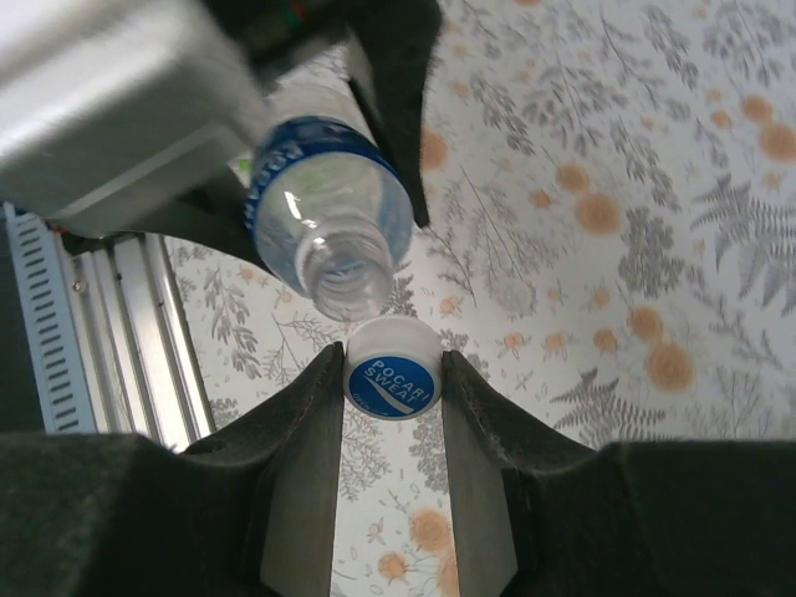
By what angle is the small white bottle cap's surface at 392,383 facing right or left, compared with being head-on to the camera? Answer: 4 degrees left
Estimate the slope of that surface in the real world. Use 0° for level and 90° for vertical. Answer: 46 degrees
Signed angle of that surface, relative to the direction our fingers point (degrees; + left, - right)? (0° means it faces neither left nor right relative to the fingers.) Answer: 2
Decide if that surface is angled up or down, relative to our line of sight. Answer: down
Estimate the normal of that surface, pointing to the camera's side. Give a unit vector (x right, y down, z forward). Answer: (-0.04, 0.51, -0.86)
